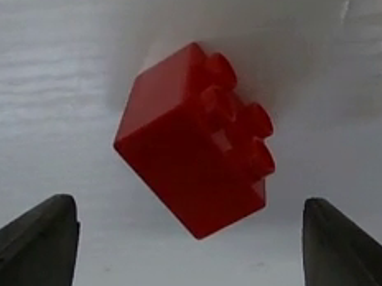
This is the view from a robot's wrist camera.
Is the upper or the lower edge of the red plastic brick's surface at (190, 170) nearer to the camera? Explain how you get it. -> Normal (right, down, forward): x=-0.04, y=0.51, z=-0.86
Result: Upper
